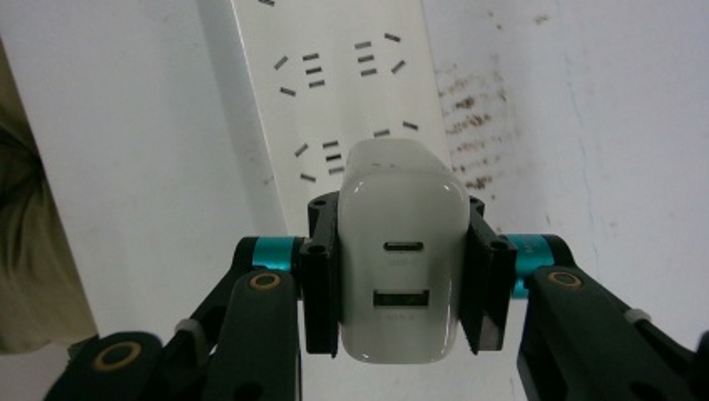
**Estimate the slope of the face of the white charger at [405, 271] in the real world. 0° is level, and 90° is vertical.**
9°

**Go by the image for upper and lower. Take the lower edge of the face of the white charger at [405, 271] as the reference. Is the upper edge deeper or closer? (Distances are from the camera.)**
closer

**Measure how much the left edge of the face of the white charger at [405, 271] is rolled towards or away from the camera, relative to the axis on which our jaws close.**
0°

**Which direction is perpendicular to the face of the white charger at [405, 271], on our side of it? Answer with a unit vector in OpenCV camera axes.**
(0.00, 0.27, -0.96)

